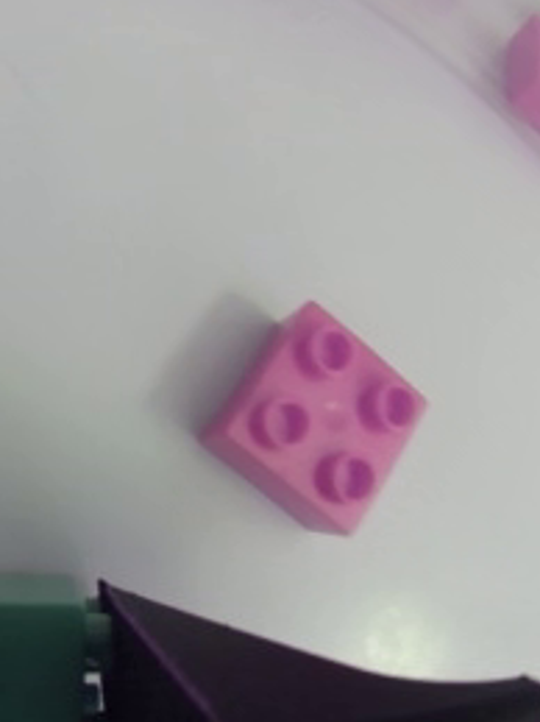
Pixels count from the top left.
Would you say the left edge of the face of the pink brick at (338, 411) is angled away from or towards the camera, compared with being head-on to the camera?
towards
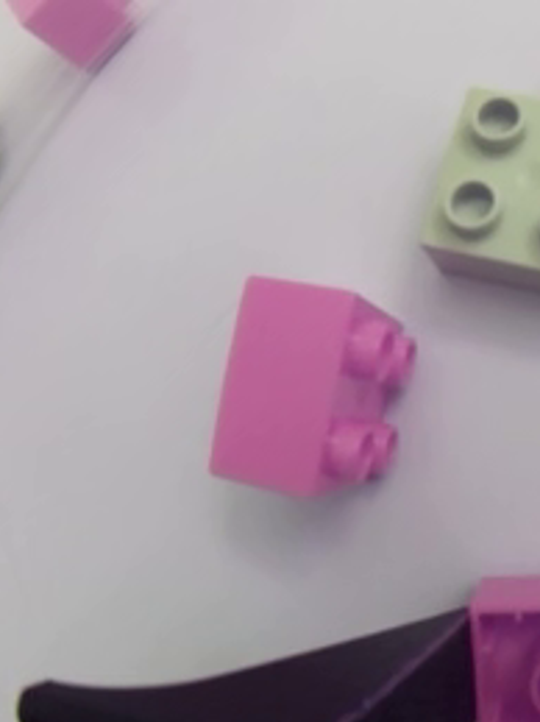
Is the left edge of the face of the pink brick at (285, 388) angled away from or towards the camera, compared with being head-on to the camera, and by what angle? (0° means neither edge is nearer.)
24 deg away
